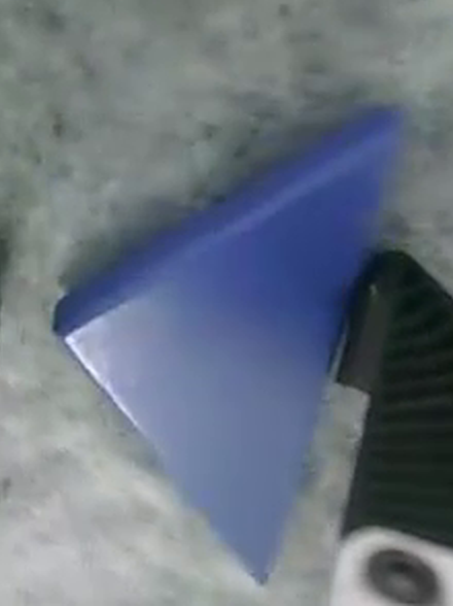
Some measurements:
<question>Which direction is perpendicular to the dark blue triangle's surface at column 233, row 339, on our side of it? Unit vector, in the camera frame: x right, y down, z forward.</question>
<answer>[0.14, 0.52, -0.84]</answer>
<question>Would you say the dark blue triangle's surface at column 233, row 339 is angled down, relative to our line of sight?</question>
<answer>Yes</answer>
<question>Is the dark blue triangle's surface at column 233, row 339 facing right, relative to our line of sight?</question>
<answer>Yes</answer>
